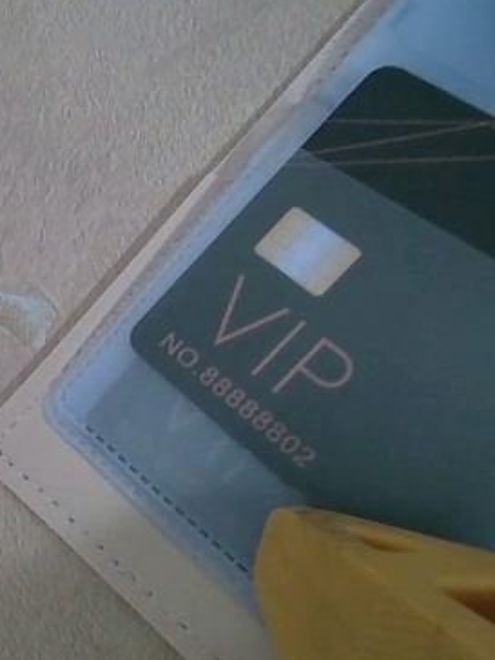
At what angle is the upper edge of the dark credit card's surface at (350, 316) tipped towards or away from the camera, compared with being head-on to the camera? 13° away
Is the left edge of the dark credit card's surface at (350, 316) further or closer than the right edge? Closer
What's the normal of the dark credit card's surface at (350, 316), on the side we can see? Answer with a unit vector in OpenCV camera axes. (0.10, -0.21, -0.97)
